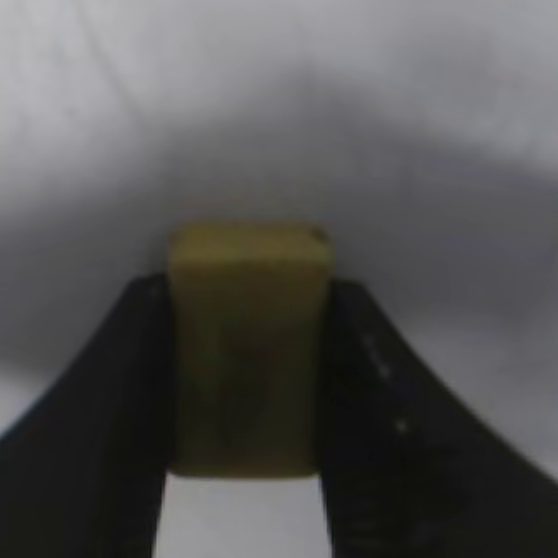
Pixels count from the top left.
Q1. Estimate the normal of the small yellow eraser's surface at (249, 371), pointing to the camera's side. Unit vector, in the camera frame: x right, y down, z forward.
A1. [0.10, 0.39, -0.92]

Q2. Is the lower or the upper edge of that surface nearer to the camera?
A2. upper

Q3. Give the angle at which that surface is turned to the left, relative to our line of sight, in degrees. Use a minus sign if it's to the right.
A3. -4

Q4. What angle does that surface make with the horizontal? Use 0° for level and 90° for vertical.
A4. 4°

